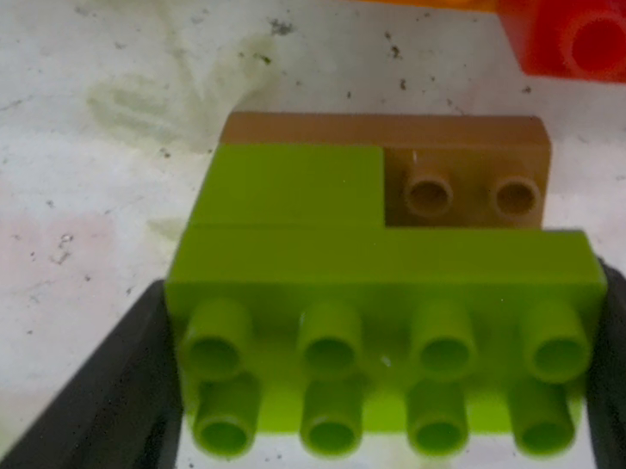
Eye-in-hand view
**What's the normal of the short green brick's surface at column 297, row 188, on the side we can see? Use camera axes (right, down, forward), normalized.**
(-0.04, -0.72, -0.69)

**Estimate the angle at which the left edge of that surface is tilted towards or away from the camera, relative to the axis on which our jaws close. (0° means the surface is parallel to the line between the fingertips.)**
0°

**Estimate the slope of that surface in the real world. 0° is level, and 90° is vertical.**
90°

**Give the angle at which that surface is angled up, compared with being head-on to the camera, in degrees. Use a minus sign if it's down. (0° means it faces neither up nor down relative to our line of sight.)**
50

